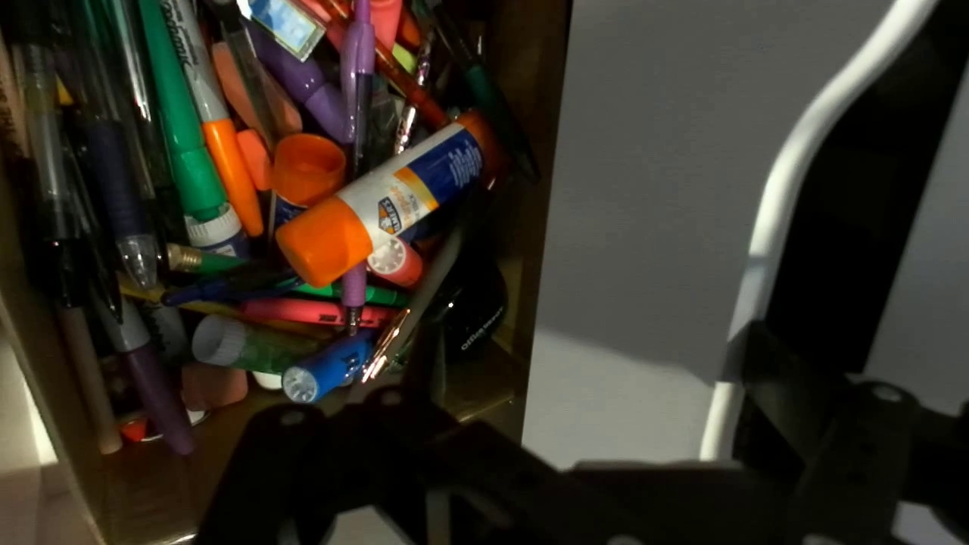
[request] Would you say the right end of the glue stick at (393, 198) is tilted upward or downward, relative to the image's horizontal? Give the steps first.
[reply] Ends: right (492, 133); left (291, 265)
Result: up
